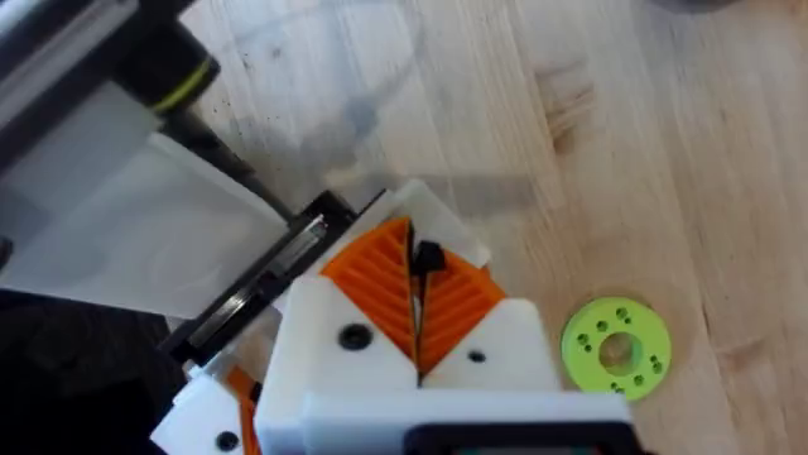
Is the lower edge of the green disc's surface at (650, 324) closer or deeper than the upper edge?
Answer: Deeper
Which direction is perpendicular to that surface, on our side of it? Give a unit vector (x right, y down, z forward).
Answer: [0.00, 0.08, -1.00]
